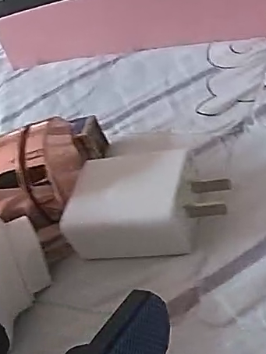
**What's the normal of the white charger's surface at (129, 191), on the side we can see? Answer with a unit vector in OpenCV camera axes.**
[-0.39, -0.68, -0.62]

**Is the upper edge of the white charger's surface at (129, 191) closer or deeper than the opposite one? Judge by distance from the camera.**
deeper

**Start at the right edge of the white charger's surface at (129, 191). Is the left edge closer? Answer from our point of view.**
nope

